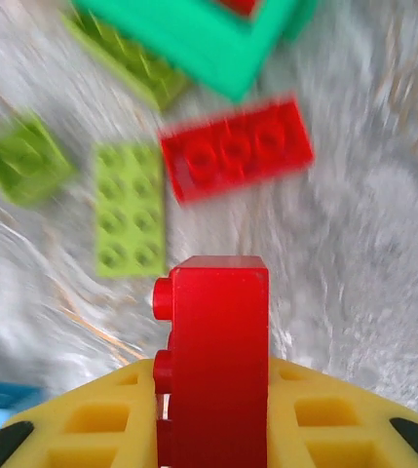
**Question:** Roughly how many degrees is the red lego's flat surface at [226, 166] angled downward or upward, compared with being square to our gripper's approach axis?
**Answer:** 28 degrees upward

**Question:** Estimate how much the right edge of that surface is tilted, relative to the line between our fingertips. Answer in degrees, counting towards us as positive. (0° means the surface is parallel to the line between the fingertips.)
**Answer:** 2

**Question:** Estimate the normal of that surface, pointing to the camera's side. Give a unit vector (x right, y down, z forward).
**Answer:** (-0.03, -0.05, -1.00)

